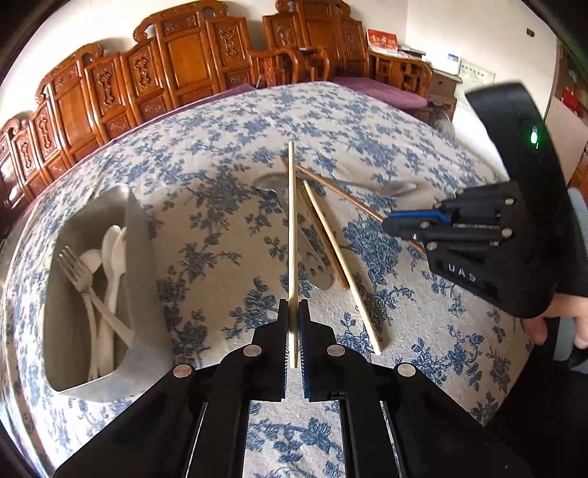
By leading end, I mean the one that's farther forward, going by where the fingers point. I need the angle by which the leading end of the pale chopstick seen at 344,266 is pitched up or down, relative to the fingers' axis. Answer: 38° up
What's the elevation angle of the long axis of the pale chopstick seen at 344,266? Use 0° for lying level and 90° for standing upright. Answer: 0°
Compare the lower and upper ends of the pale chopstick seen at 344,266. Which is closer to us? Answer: lower
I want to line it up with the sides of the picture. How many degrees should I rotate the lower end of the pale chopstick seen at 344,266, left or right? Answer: turn it 23° left
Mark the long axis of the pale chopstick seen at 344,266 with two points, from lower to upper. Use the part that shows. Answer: 380,354 and 304,180
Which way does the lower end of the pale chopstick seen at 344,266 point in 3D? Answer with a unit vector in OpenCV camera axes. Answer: [0.25, 0.75, -0.61]
